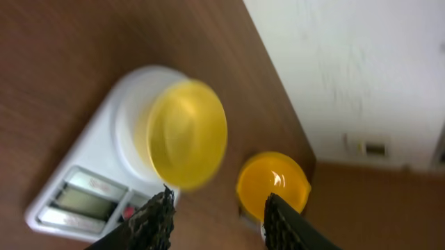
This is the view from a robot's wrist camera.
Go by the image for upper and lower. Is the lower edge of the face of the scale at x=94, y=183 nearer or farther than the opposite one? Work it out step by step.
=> Normal (right, down, forward): [0.75, 0.12, -0.65]
Result: farther
